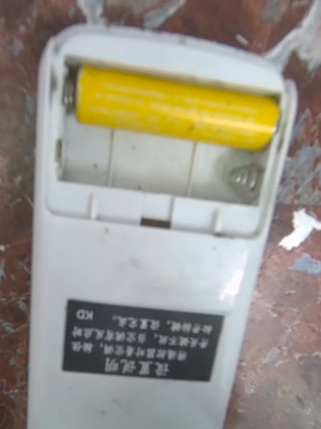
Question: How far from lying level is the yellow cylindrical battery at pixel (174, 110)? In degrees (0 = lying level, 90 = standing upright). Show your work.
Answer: Ends: right (275, 129); left (75, 91)
Axis, left to right (right, down, forward): x=0.98, y=0.16, z=0.15
Up: x=0.18, y=0.09, z=-0.98
Result: 2°

